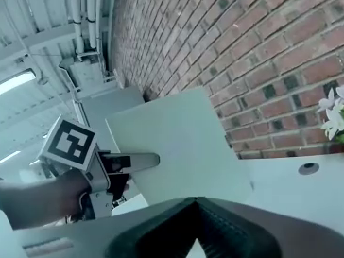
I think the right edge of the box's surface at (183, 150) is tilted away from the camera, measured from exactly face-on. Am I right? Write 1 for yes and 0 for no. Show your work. Normal (right, down, forward): [0.30, -0.14, -0.94]
Result: 1
